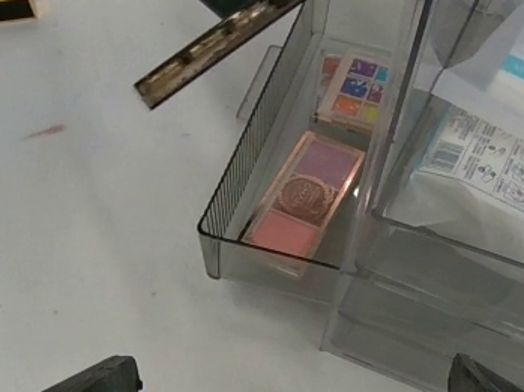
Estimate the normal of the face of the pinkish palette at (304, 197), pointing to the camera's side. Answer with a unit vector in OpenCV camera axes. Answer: x=-0.04, y=-0.61, z=-0.79
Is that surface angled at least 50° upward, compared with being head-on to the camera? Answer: No
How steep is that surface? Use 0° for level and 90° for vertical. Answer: 3°
